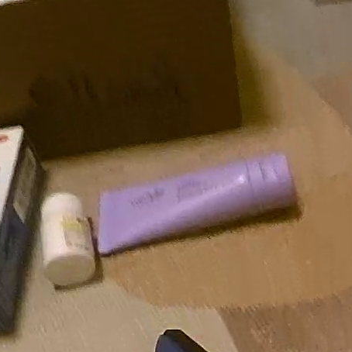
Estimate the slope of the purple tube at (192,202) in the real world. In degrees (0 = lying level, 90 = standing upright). 10 degrees
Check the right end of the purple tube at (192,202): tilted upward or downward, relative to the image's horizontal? up
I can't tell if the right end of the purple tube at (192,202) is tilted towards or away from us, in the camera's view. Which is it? towards
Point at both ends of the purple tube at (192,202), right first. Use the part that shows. (292,175) and (93,229)
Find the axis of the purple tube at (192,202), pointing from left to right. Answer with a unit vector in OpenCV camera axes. [0.95, -0.27, -0.18]
